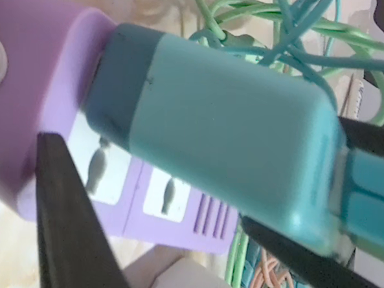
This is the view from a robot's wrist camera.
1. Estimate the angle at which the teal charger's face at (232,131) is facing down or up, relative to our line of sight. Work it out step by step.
Normal (right, down, forward): x=-0.15, y=-0.06, z=-0.99
Result: Up by 5 deg.
